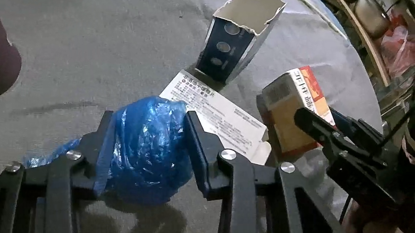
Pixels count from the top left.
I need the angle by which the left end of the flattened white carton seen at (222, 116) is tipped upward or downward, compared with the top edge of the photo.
up by 39°
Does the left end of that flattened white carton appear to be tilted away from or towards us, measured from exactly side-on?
towards
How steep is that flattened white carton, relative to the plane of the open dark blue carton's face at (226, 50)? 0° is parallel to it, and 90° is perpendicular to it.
11°
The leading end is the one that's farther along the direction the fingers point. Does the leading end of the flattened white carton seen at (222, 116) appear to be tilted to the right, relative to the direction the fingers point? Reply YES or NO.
NO
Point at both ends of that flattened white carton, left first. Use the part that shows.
(173, 77) and (271, 155)
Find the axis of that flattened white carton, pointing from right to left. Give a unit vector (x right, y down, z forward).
(-0.78, -0.62, -0.09)
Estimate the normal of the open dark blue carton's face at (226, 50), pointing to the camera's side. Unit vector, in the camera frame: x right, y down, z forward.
(-0.38, 0.84, -0.39)
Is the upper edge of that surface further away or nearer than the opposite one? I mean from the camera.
nearer
